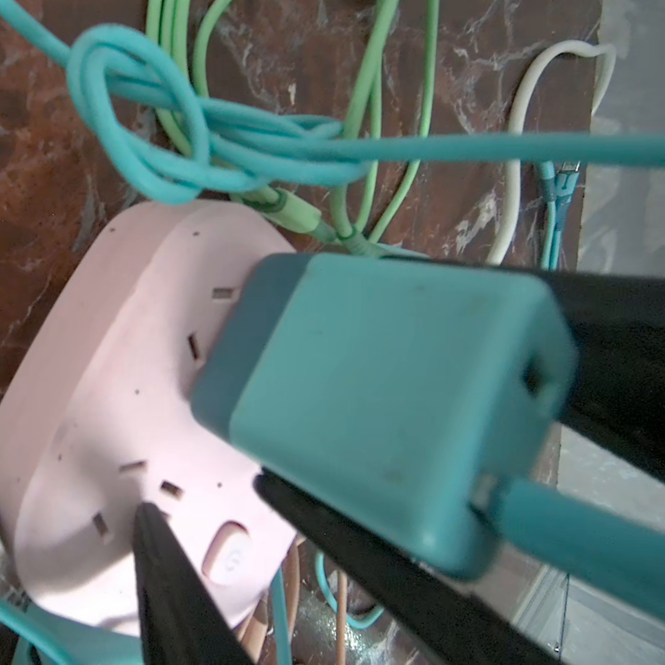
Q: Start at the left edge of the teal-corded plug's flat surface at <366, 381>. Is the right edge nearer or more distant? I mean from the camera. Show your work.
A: Normal (right, down, forward): (-0.37, -0.43, -0.82)
Result: nearer
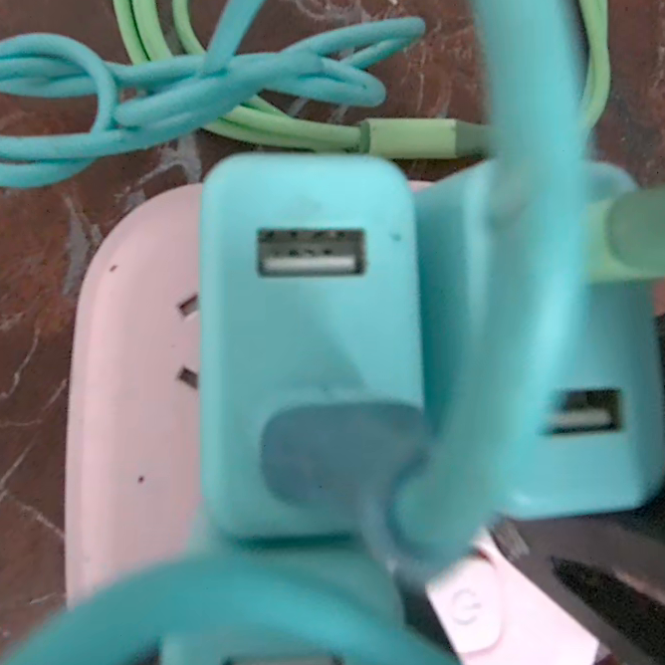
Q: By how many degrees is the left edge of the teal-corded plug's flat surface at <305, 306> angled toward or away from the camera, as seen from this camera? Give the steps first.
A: Normal (right, down, forward): (0.18, -0.03, -0.98)
Result: toward the camera by 8°
